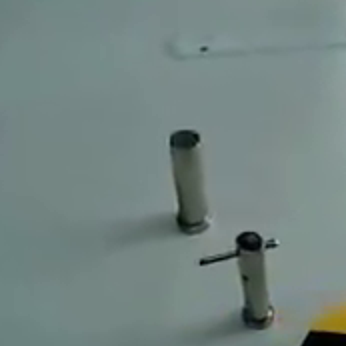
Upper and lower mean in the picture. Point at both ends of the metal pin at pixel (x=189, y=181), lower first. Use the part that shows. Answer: (x=195, y=233) and (x=185, y=130)
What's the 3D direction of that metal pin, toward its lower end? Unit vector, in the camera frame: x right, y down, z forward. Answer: [0.08, 0.79, 0.61]
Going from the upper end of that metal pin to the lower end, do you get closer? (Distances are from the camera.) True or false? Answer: False.
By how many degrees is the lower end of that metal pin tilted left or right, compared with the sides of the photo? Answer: 6 degrees right.
